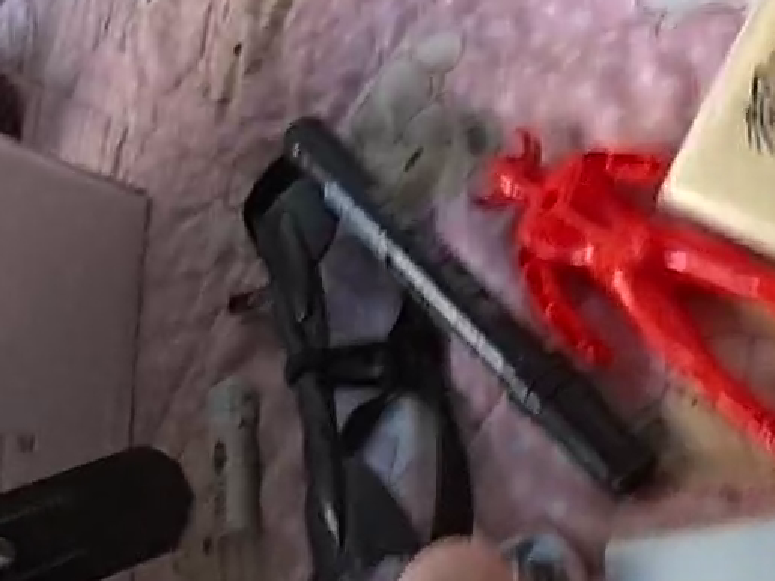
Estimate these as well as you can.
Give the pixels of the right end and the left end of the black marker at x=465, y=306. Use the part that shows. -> x=647, y=482 and x=286, y=130
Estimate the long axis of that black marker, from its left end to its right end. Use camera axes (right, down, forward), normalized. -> x=0.60, y=0.60, z=-0.53
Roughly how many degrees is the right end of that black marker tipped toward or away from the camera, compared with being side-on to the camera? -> 30° toward
